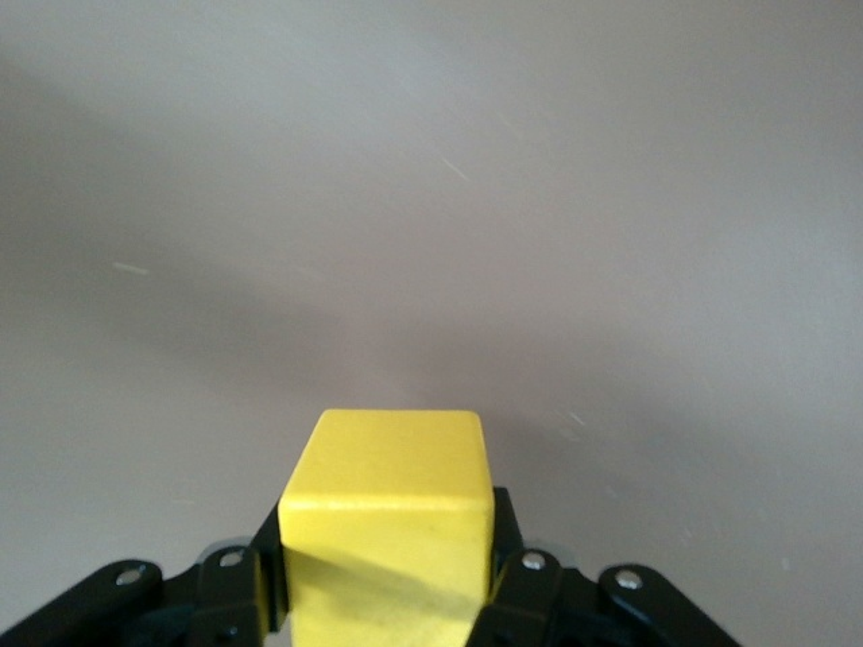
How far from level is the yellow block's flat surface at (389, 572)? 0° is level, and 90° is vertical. 5°
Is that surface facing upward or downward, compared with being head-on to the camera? down
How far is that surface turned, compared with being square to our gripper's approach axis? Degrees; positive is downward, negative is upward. 6
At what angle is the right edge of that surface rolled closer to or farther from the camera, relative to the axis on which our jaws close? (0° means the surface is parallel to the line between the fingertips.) 0°
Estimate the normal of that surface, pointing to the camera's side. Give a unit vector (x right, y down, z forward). x=0.00, y=0.22, z=-0.98
